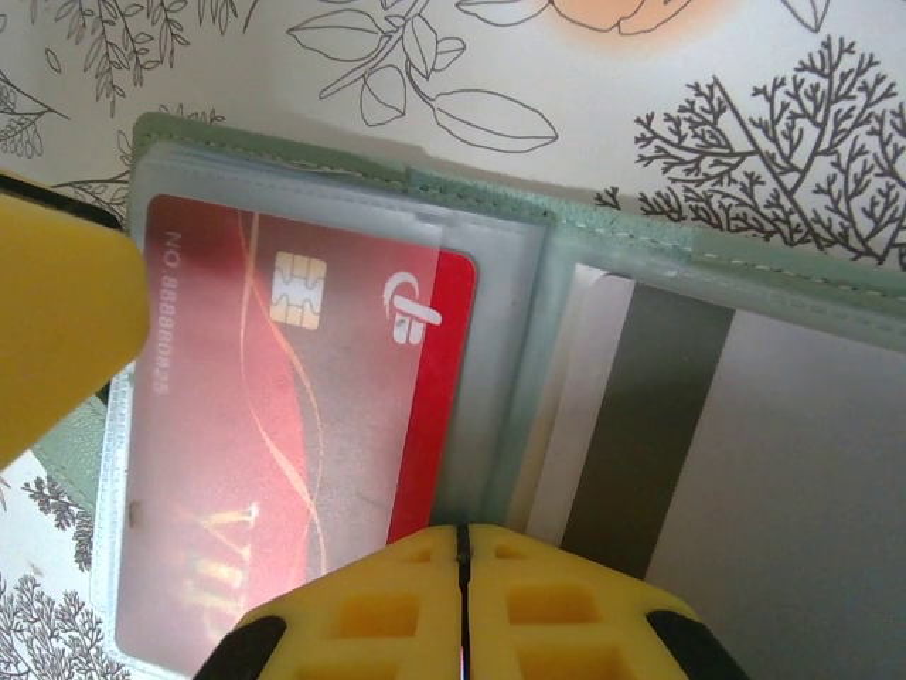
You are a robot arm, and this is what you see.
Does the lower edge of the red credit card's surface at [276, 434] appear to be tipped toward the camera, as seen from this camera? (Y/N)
N
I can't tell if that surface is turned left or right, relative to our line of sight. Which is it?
Left.
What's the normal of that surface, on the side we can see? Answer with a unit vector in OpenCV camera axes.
x=-0.20, y=0.17, z=-0.96
